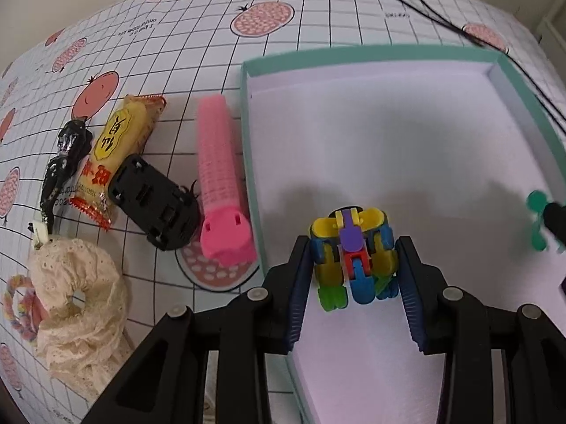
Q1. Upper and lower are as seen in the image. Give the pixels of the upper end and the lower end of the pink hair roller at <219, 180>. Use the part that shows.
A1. <214, 94> and <232, 266>

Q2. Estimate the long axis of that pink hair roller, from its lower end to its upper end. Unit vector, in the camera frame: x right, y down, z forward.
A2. (-0.22, -0.91, 0.36)

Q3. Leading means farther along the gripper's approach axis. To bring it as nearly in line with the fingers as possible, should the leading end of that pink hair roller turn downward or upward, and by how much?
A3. turn it downward by 49 degrees

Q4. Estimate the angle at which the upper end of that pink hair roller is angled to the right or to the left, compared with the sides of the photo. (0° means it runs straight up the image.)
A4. to the left by 6 degrees

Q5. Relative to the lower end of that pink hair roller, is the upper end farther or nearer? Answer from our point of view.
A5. farther

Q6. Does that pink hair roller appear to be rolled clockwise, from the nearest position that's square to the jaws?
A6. no

